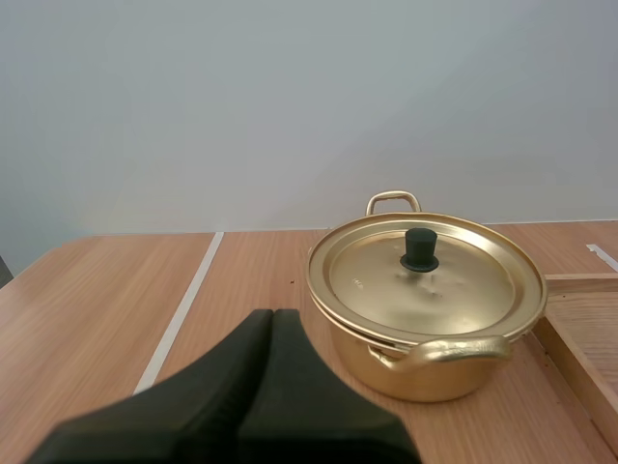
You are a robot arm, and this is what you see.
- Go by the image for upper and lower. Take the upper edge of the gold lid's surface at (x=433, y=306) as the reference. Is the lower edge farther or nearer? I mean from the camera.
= nearer
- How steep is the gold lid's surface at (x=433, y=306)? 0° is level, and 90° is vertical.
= 1°
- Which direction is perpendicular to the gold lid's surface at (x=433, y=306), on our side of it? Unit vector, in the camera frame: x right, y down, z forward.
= (-0.05, -0.87, -0.49)
